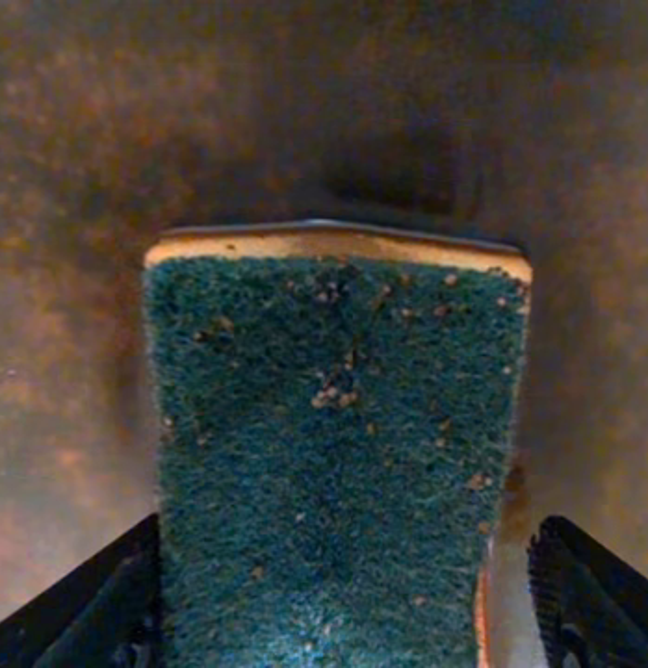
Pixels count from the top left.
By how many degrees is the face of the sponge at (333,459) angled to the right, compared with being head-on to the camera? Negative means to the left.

-1

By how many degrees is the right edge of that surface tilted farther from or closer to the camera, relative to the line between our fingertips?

1 degree farther.

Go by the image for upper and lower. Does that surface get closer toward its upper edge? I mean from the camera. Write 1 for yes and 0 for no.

1

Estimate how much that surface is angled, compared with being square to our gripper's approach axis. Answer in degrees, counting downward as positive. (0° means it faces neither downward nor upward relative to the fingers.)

-17

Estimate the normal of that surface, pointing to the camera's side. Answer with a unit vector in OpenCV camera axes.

x=-0.03, y=0.15, z=-0.99

